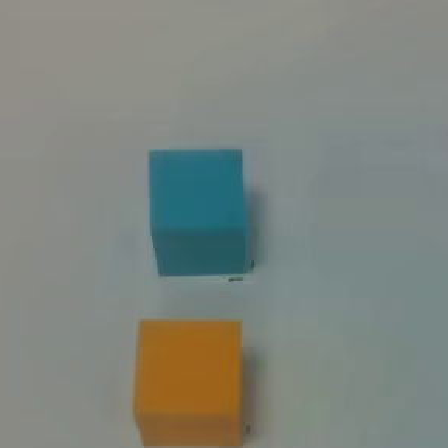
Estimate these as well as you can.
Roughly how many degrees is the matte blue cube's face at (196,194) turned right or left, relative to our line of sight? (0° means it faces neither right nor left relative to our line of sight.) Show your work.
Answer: Normal (right, down, forward): [0.01, -0.56, -0.83]
Result: Left by 1°.
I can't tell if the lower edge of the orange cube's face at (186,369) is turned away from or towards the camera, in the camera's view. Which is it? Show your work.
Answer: Normal (right, down, forward): [-0.02, -0.55, -0.84]
Result: Towards.
